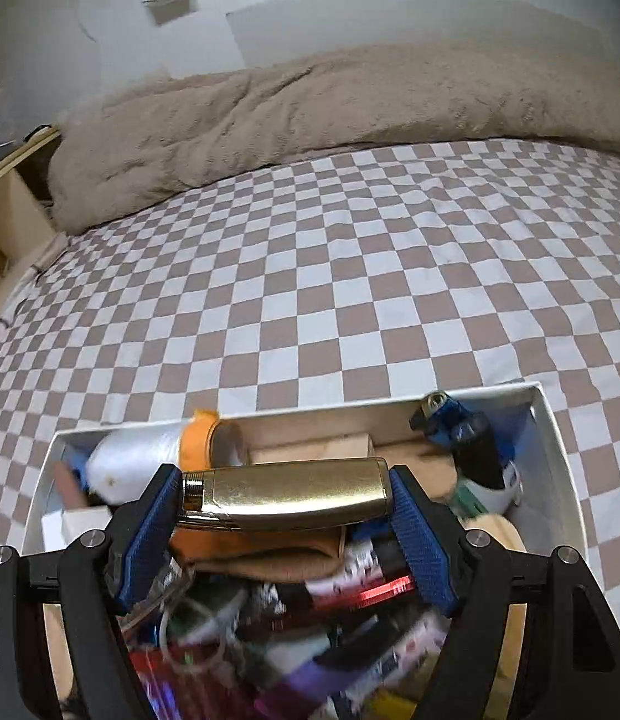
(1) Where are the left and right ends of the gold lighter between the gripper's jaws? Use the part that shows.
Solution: (177,502) and (390,486)
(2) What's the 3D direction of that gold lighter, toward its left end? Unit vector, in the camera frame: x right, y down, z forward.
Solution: x=-0.99, y=0.07, z=-0.10
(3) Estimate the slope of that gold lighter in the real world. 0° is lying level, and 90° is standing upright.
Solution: 15 degrees
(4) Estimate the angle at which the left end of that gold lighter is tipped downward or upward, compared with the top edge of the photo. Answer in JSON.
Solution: {"direction": "down", "degrees": 4}
